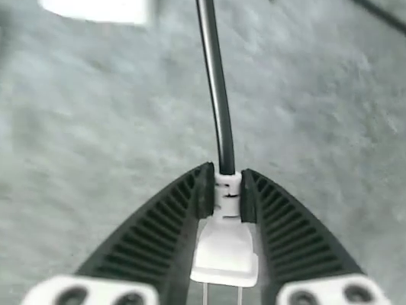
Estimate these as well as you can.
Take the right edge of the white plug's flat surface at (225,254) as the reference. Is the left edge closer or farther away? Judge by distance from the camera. Farther away
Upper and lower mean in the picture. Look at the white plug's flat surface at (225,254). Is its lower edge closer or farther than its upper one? Farther
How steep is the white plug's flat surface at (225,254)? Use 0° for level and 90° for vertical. 16 degrees
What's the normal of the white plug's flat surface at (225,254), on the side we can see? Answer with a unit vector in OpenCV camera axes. [-0.23, 0.09, -0.97]
